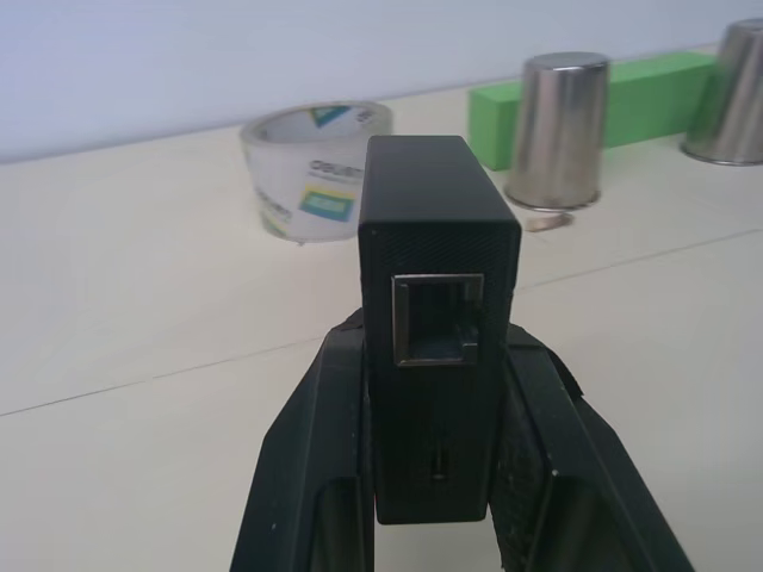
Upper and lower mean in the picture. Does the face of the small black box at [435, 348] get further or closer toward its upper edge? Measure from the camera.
Closer
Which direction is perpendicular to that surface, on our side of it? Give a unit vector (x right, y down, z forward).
[-0.01, 0.36, -0.93]
